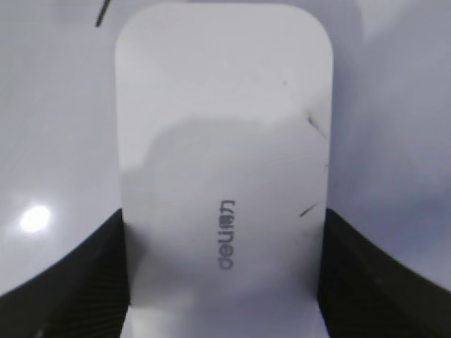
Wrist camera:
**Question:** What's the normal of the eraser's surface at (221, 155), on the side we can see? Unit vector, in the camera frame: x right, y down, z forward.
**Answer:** [0.00, 0.23, -0.97]

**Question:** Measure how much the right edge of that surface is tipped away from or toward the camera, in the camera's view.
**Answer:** 0 degrees

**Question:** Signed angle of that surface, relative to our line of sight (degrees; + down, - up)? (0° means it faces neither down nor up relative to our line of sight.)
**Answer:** 11

